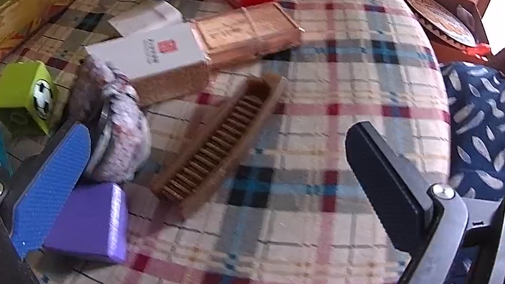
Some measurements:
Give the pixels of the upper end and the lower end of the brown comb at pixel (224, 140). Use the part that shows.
(276, 71) and (169, 206)
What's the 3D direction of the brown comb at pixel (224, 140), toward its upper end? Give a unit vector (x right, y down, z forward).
[0.52, -0.74, 0.44]
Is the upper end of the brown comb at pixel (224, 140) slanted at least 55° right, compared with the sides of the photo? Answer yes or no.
No.
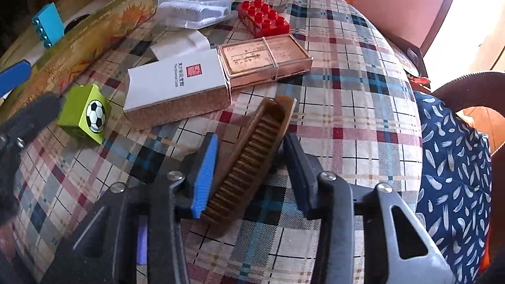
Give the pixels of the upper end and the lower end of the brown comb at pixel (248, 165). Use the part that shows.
(284, 93) and (208, 234)
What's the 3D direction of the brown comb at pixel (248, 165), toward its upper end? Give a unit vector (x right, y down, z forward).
[0.44, -0.84, 0.32]
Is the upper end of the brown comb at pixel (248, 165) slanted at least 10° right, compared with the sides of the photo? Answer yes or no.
Yes.
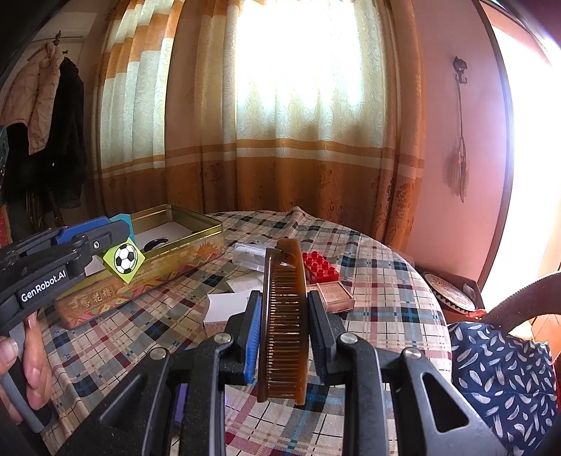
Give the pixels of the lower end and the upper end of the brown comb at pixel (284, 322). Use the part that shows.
(282, 404) and (285, 238)
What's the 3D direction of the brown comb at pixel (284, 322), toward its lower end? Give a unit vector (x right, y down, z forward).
[-0.03, 0.64, -0.77]
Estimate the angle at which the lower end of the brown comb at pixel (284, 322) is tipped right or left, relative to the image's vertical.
1° left.
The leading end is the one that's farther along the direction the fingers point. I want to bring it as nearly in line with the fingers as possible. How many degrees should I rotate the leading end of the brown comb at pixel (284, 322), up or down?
Turn it 29° down.
